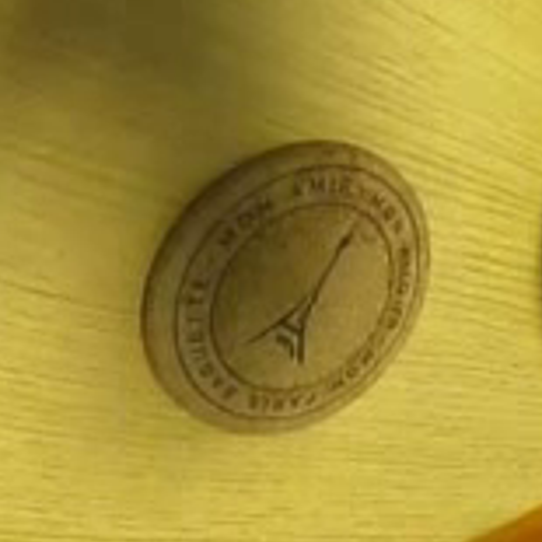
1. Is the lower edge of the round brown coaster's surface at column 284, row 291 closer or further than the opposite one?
further
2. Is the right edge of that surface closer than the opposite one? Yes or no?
no
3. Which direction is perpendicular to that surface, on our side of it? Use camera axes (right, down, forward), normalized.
[0.54, 0.43, -0.72]
